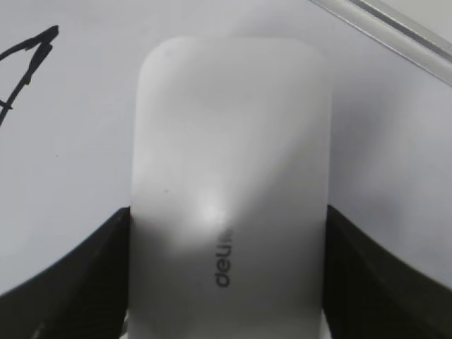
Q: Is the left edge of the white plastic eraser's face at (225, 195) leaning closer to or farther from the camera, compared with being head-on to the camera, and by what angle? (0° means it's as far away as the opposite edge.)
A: 1 degree farther
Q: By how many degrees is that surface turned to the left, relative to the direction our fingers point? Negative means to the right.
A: 2
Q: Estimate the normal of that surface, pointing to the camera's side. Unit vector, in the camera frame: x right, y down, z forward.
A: x=-0.02, y=0.00, z=-1.00
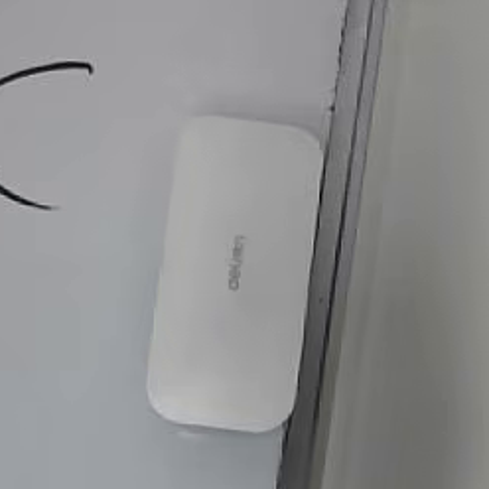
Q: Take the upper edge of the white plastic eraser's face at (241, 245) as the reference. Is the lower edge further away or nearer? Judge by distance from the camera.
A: nearer
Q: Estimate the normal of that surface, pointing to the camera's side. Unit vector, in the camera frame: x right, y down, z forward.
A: x=-0.07, y=-0.41, z=-0.91
